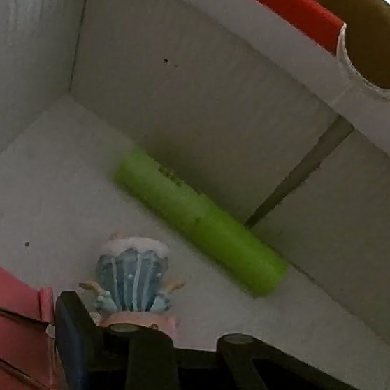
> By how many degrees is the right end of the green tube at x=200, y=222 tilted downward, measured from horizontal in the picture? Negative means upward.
40
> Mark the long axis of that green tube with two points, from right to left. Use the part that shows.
x=275, y=286 and x=123, y=159
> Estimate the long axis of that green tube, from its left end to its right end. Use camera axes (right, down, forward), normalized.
(0.78, 0.62, -0.01)
